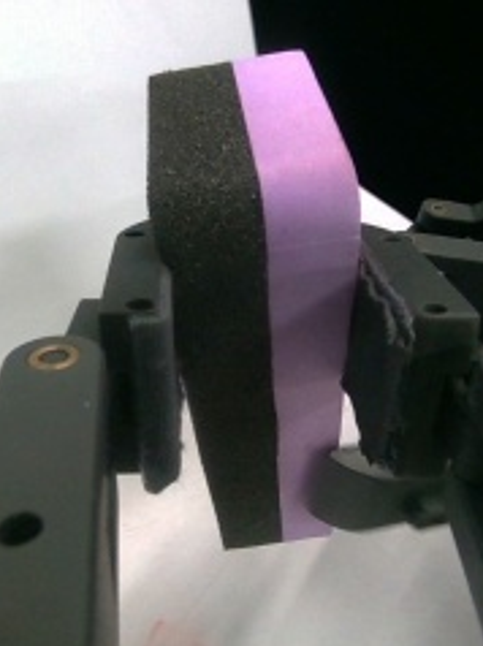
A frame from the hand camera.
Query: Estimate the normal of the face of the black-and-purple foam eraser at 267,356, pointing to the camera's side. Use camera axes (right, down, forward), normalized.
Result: (0.09, 0.55, -0.83)
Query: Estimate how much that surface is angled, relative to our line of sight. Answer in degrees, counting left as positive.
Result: -9
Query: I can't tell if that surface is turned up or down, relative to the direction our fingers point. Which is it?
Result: down
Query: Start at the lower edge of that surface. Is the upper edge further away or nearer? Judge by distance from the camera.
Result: nearer
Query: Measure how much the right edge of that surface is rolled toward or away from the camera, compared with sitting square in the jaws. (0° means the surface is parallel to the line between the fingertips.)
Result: away by 3°
